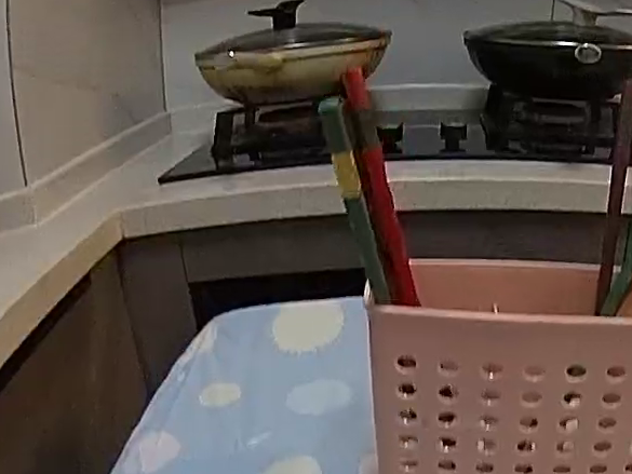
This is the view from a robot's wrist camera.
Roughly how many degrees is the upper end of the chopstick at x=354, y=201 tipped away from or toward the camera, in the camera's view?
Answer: toward the camera by 34 degrees
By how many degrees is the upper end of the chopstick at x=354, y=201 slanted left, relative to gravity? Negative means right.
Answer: 12
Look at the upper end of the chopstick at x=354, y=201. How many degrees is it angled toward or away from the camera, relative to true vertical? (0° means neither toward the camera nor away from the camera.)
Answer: toward the camera by 18 degrees
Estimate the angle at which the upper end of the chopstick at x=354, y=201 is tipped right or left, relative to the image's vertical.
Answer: left by 15 degrees
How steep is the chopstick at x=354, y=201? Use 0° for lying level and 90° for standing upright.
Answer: 69 degrees
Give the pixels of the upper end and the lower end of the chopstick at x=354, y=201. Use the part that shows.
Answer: x=326, y=97 and x=383, y=305
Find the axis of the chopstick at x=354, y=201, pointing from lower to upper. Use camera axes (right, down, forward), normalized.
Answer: [-0.28, -0.77, -0.57]
